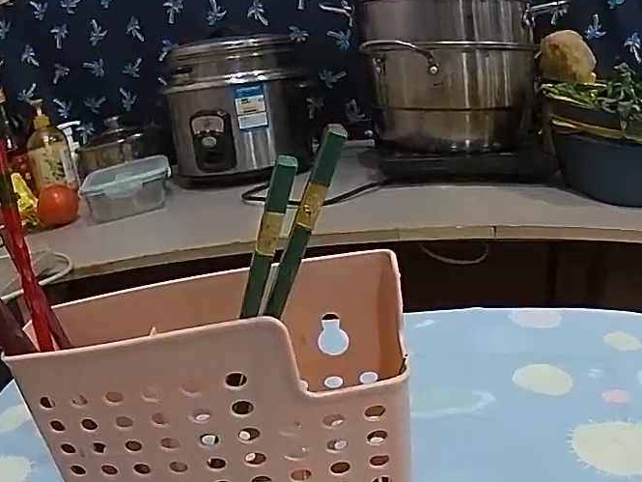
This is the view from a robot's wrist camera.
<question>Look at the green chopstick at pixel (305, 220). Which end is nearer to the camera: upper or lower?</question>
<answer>upper</answer>
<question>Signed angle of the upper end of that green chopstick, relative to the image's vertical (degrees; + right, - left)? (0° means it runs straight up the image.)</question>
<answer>20</answer>
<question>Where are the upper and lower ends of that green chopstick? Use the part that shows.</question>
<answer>(340, 125) and (271, 315)</answer>
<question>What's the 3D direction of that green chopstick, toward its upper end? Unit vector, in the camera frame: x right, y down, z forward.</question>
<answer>[0.33, -0.88, -0.33]</answer>
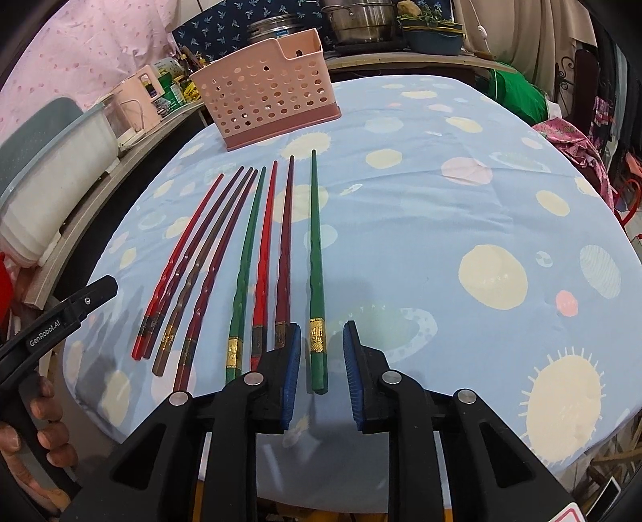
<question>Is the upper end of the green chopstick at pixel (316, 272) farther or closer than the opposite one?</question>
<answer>farther</answer>
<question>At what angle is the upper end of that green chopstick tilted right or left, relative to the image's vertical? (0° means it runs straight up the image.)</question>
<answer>left by 1°</answer>
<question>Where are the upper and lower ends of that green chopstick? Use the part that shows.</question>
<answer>(313, 149) and (319, 394)</answer>
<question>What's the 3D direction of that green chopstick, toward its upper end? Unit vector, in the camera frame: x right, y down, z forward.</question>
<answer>[-0.03, -0.77, 0.64]</answer>
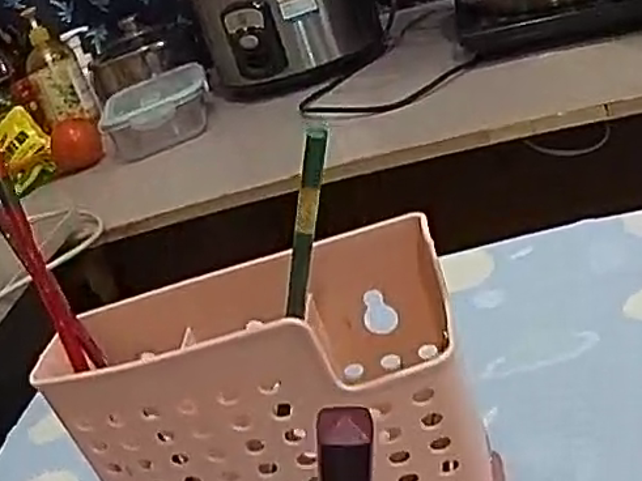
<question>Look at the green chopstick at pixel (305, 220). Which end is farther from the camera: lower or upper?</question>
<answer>lower</answer>
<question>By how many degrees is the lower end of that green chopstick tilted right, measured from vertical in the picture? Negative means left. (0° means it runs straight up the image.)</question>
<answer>-7</answer>
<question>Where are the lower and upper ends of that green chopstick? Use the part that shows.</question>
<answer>(294, 317) and (317, 124)</answer>
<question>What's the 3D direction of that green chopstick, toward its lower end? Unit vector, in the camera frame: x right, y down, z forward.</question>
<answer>[-0.11, 0.82, 0.56]</answer>
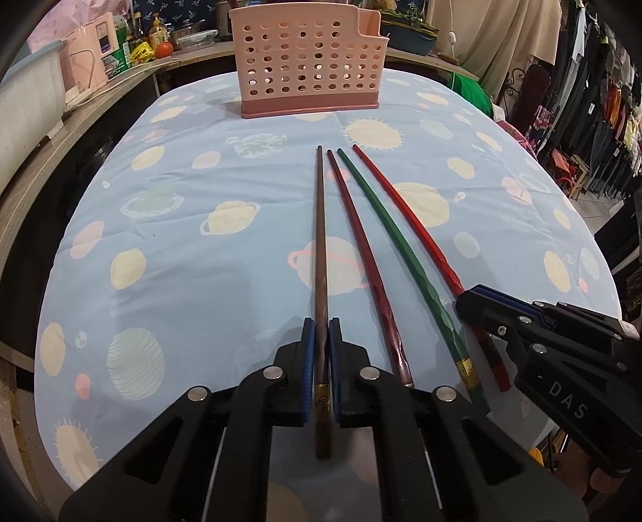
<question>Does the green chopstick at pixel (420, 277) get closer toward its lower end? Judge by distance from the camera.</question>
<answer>yep</answer>
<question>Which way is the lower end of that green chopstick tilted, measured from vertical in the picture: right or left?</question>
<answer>right</answer>
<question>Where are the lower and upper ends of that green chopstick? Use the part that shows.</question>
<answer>(484, 413) and (338, 149)</answer>
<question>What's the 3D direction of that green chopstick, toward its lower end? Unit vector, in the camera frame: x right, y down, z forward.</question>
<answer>[0.32, 0.81, -0.50]</answer>
